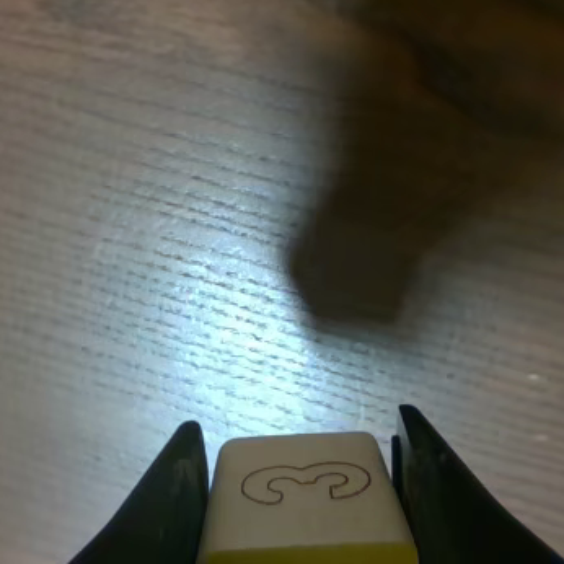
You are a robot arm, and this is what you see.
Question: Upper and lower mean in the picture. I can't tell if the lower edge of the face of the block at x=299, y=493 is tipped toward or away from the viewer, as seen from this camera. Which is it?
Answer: toward

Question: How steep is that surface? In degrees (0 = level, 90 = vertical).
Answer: 89 degrees

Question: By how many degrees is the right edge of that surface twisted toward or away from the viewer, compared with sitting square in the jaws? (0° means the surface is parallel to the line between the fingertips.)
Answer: 1 degree toward

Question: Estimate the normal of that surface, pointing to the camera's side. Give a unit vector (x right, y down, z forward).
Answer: [-0.02, -0.93, -0.36]

